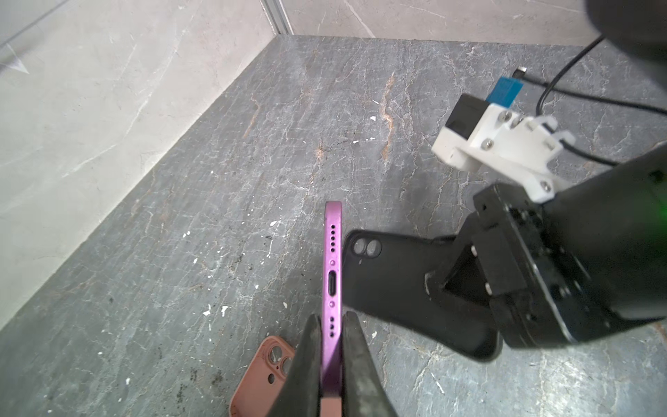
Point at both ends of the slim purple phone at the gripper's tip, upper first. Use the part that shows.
<334, 201> and <330, 396>

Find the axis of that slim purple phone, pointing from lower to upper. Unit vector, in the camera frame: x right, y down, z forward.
(0.02, -0.89, 0.45)

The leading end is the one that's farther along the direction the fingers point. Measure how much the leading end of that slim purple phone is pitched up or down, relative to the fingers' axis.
Up by 34°.

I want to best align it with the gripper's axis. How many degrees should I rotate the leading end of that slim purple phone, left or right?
Turn it left by 2°.

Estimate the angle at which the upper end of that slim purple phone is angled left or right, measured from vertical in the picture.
Right by 1°.

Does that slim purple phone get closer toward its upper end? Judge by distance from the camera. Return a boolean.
False

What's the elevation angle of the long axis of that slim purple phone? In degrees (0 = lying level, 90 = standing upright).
2°.

